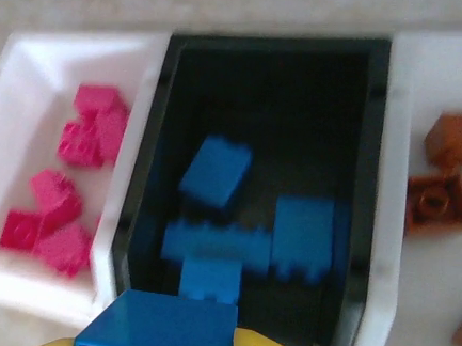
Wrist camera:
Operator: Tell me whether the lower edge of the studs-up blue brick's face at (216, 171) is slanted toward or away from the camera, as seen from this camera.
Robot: Toward.
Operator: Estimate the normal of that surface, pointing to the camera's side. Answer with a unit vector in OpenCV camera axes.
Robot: [-0.05, -0.42, -0.91]
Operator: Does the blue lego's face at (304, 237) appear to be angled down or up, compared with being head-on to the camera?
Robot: Up.
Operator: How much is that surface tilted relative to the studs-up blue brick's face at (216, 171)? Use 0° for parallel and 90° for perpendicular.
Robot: 3°.
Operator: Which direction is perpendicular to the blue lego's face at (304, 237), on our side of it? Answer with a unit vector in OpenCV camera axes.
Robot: [-0.09, -0.40, -0.91]
